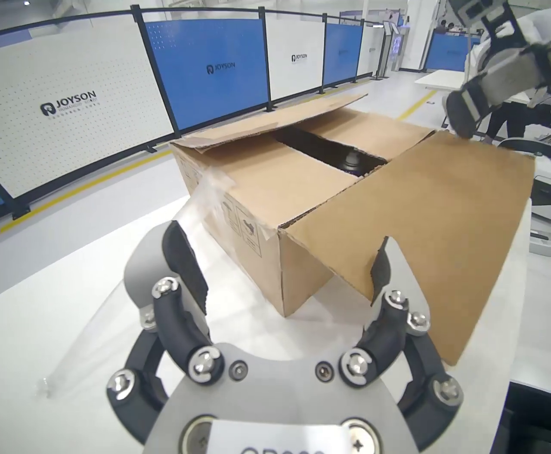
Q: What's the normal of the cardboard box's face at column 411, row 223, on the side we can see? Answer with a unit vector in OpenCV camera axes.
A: (0.06, -0.61, -0.79)
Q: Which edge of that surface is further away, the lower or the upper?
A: the upper edge
